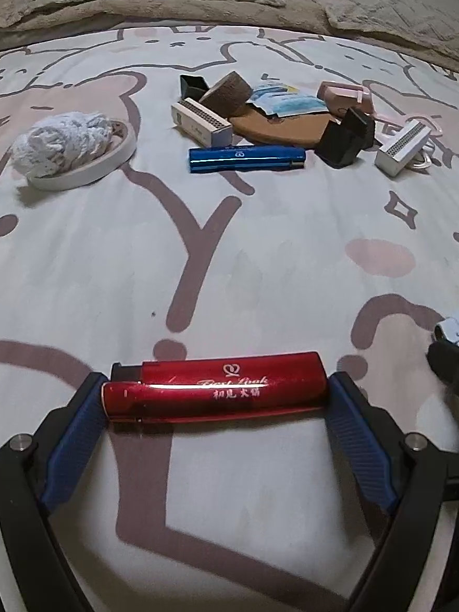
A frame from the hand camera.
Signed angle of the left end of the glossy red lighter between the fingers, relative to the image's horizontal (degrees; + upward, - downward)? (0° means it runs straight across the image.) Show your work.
Ends: left <102, 394>; right <326, 379>
Result: -4
